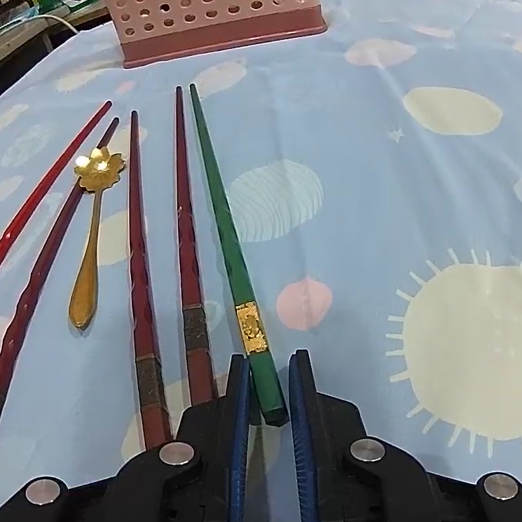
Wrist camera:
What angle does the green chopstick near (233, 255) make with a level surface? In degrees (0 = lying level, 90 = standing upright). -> 1 degree.
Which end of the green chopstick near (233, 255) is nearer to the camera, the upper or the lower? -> The lower end.
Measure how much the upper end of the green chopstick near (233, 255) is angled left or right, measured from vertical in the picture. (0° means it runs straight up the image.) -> 14 degrees left.
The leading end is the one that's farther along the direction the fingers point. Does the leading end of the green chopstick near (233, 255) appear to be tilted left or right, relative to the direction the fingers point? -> Left.
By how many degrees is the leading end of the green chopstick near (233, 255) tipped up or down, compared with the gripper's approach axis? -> 29 degrees up.
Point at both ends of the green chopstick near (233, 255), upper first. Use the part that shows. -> (191, 83) and (278, 426)
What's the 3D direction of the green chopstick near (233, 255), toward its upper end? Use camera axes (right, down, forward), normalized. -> x=-0.22, y=-0.67, z=0.71
